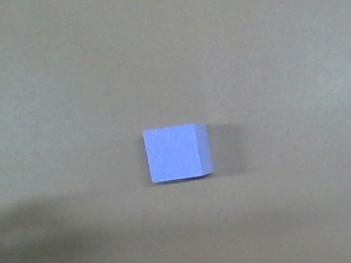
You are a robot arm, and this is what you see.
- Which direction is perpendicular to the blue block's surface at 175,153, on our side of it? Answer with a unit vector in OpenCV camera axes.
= [-0.25, -0.04, -0.97]
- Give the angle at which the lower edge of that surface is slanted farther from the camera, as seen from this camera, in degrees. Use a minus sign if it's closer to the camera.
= 0
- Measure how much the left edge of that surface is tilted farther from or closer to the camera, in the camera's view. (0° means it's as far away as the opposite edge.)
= 15° farther from the camera
